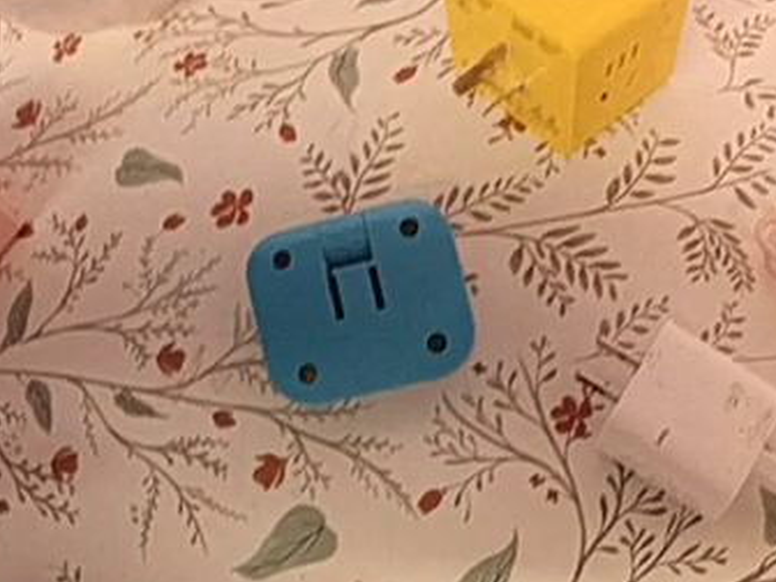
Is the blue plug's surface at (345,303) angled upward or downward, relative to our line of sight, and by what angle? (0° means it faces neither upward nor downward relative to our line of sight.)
Upward by 7°.
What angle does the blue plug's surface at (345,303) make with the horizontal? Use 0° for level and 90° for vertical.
18°.
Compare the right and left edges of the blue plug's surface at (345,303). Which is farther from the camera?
The left edge.
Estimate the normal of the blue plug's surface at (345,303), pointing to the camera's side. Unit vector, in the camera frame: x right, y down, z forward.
(-0.10, -0.13, -0.99)
